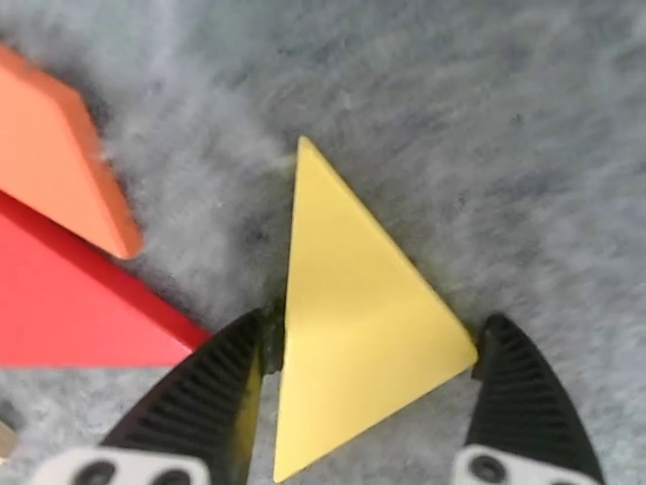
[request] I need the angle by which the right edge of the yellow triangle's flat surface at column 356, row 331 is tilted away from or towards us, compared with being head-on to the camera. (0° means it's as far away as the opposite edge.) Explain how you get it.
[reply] Normal (right, down, forward): x=-0.06, y=0.45, z=-0.89
Result: 0°
